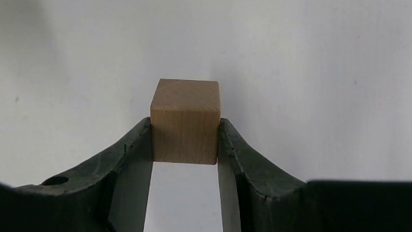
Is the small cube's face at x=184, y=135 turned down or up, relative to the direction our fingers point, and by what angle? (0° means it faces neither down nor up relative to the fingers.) 26 degrees up
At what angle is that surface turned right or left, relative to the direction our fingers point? 0 degrees
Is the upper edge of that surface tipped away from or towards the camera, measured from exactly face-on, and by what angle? 33 degrees towards
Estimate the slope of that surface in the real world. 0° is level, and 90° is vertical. 3 degrees
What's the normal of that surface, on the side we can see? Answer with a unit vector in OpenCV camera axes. (0.02, 0.49, -0.87)
